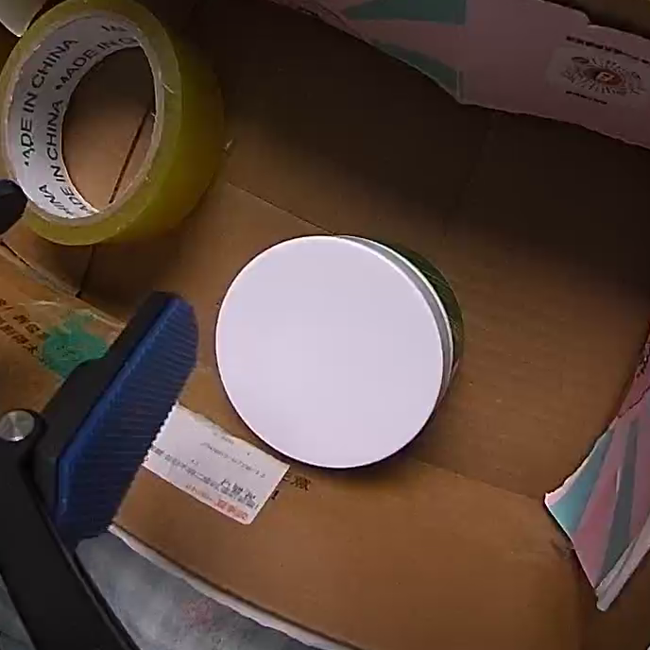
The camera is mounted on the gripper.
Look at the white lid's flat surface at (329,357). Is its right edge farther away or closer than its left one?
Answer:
Closer
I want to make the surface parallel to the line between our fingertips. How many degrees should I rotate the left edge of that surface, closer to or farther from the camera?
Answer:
Turn it closer to the camera by 7 degrees
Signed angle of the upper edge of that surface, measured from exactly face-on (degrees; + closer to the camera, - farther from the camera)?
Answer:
14
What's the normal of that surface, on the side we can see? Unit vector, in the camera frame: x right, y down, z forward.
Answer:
(-0.30, 0.17, -0.94)
